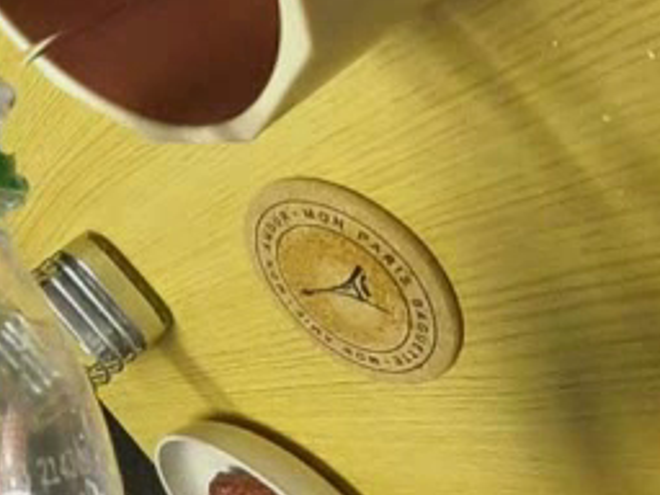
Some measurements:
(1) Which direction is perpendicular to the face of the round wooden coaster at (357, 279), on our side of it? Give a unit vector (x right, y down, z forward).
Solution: (-0.63, 0.56, -0.54)
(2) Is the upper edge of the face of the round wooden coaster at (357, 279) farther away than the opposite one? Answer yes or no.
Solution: No.
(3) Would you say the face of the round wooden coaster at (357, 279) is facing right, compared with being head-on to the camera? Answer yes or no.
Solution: No.
